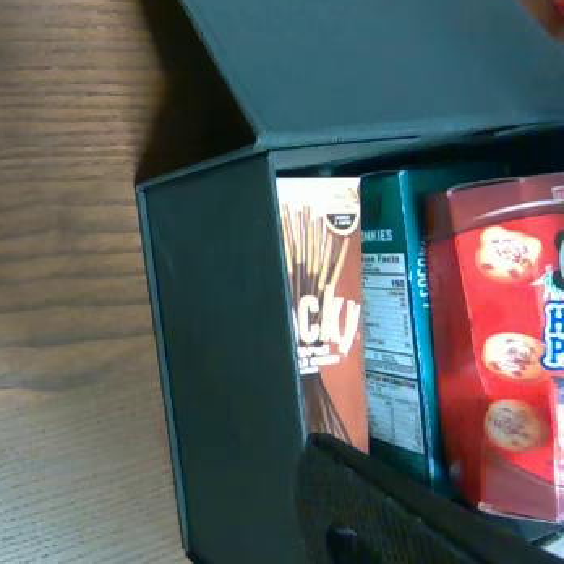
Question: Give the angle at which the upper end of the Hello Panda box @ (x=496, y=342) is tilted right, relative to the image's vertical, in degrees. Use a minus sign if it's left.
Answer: -2

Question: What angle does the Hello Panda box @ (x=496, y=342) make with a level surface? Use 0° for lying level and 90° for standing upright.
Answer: 0 deg

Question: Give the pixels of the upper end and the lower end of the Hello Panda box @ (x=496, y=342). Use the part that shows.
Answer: (x=489, y=180) and (x=504, y=514)

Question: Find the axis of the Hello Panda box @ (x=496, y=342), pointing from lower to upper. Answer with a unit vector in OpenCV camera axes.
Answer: [-0.04, -1.00, -0.06]

